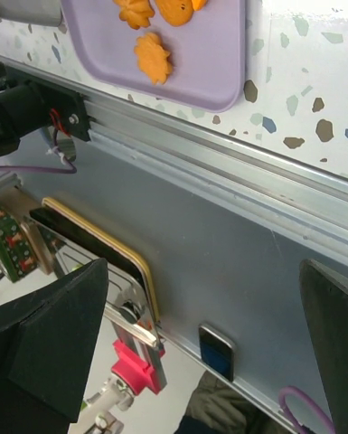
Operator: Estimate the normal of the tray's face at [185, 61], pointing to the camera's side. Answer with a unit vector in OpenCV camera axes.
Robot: [-0.66, 0.56, -0.51]
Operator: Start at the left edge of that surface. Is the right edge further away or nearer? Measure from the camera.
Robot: Nearer.
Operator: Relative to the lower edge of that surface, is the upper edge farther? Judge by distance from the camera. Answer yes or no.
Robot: No.
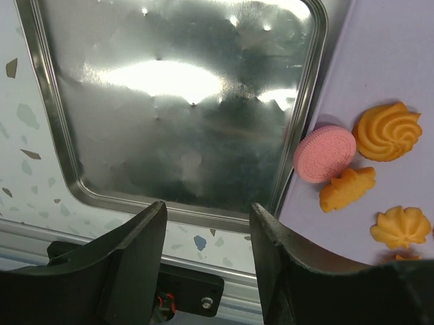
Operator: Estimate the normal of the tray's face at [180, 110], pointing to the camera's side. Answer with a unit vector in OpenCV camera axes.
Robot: [-0.14, 0.52, -0.85]
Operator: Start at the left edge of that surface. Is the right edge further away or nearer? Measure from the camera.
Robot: Nearer.
